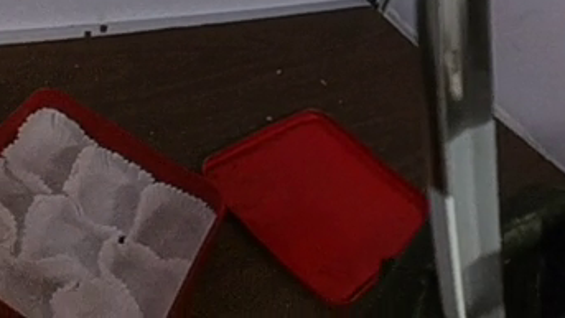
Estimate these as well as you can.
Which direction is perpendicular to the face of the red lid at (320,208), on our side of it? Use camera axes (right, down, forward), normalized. [0.28, -0.65, -0.70]
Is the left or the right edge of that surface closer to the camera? left
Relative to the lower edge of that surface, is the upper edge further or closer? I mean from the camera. further
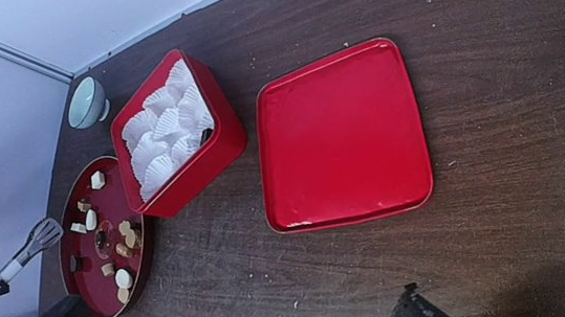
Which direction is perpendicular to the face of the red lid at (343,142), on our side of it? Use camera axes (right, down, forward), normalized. [-0.52, -0.22, -0.82]
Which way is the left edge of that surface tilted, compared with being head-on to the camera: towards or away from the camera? away
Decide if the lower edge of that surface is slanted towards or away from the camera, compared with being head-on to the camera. towards
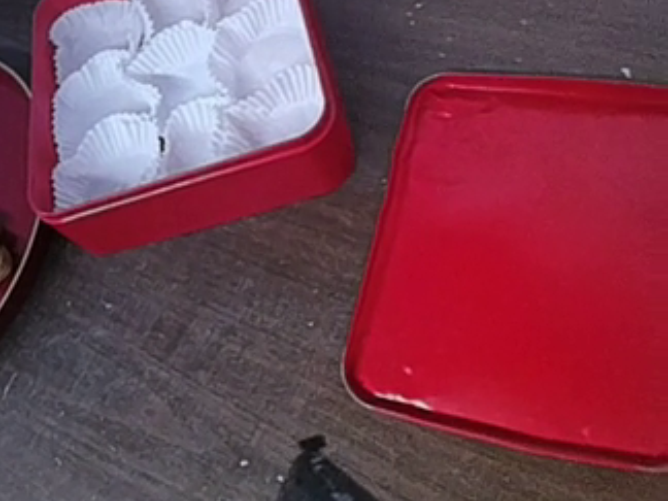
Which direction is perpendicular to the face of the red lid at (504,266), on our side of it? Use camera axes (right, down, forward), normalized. [-0.21, -0.33, -0.92]
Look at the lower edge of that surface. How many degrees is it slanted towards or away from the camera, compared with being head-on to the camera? towards by 18°
